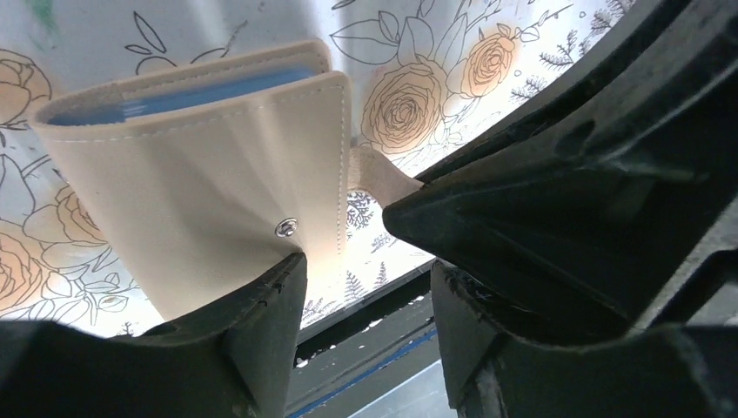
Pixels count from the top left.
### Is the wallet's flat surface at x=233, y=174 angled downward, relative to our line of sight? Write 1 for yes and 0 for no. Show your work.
Normal (right, down, forward): (0.53, 0.64, -0.56)
Result: 1

